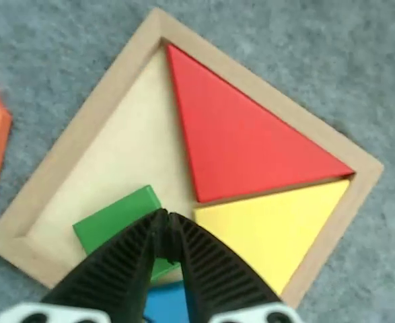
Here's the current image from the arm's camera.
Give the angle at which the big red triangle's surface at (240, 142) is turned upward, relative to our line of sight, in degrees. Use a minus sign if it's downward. 7
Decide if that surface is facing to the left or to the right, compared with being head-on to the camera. right
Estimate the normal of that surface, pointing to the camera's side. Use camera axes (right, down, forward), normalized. (0.12, -0.06, -0.99)
